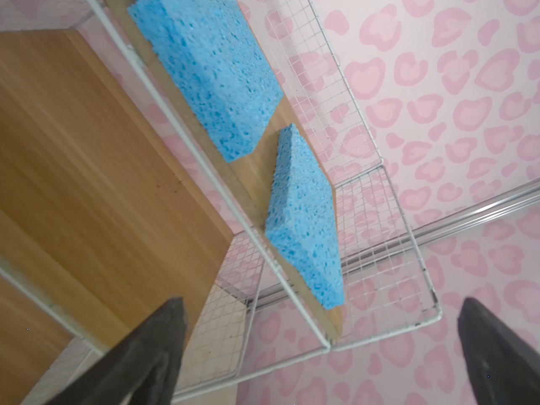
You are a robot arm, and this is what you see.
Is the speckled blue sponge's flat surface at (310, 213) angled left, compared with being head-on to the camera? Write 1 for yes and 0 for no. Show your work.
Normal (right, down, forward): [0.83, -0.36, -0.42]
Result: 0
